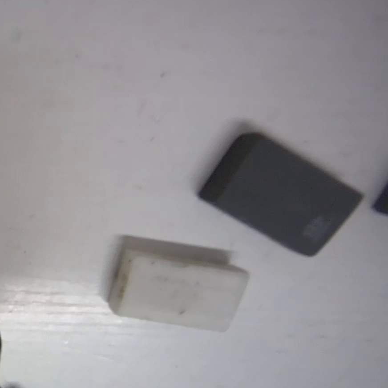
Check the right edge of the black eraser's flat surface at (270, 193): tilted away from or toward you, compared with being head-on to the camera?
away

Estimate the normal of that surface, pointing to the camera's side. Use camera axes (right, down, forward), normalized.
x=0.58, y=0.16, z=-0.80

